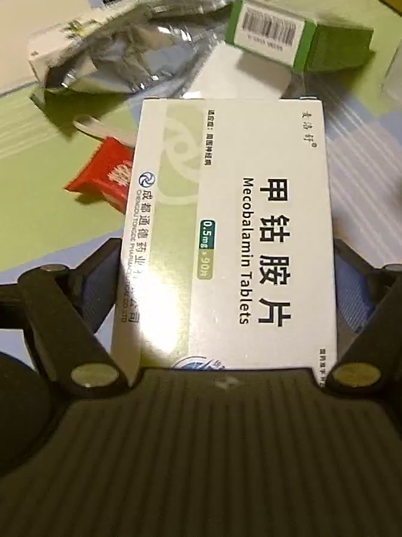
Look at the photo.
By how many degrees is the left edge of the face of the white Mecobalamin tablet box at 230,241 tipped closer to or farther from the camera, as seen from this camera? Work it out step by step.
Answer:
Normal (right, down, forward): (-0.09, -0.25, -0.97)
Result: 2 degrees farther.
